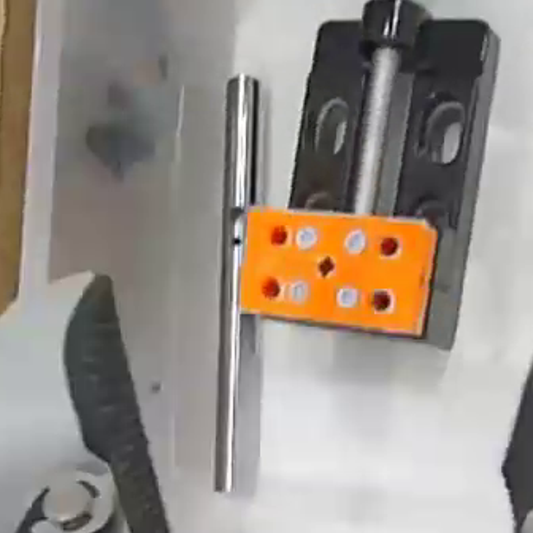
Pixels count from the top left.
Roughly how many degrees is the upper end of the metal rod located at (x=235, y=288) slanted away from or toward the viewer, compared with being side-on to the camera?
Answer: 5° away
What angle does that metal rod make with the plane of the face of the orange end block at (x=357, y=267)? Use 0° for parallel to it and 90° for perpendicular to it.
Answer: 0°
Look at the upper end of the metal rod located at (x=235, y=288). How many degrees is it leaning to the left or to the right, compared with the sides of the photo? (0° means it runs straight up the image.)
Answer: 2° right
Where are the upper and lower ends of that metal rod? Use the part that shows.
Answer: (x=241, y=75) and (x=229, y=494)
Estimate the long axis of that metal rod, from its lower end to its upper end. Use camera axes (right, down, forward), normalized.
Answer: x=0.03, y=-0.99, z=0.10
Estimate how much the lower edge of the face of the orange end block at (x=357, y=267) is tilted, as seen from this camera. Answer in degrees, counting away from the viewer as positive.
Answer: -6
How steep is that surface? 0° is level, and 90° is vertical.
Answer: 2°
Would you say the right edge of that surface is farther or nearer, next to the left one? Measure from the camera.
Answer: nearer
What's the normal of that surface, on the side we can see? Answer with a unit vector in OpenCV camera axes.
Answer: x=-0.39, y=-0.11, z=-0.92
